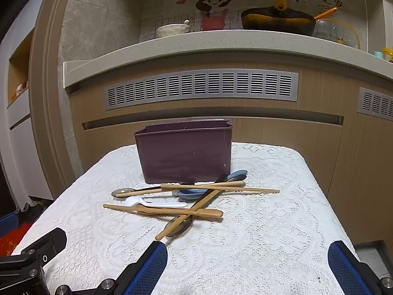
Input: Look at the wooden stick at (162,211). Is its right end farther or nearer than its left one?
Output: Nearer.
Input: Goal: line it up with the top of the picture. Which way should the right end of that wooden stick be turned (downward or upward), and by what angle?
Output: Turn it 4° up.
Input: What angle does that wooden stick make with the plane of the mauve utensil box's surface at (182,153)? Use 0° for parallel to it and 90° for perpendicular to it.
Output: 12°.
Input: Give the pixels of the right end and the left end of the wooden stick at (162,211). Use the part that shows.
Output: (222,213) and (103,206)
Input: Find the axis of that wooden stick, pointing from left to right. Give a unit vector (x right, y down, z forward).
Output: (0.94, -0.04, -0.35)
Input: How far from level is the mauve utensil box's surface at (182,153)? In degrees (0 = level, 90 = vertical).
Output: 90°.
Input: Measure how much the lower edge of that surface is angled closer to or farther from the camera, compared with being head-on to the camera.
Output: 22° farther.
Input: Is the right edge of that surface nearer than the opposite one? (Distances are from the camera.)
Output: Yes.
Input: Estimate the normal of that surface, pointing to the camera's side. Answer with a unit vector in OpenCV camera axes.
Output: (-0.10, 0.34, -0.94)
